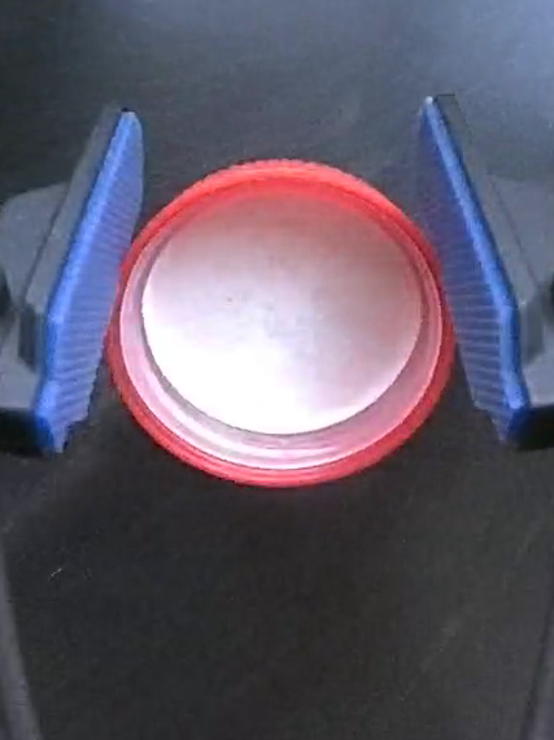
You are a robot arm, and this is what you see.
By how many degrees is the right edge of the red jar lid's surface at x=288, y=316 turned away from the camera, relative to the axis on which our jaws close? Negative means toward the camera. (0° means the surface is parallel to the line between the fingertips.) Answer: -1
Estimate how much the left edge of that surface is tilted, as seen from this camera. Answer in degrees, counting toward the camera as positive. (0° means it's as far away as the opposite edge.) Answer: -1
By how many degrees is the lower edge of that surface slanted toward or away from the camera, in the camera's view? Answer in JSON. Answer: {"direction": "away", "degrees": 9}
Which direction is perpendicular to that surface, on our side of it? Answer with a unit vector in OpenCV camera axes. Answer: x=-0.03, y=0.22, z=-0.97
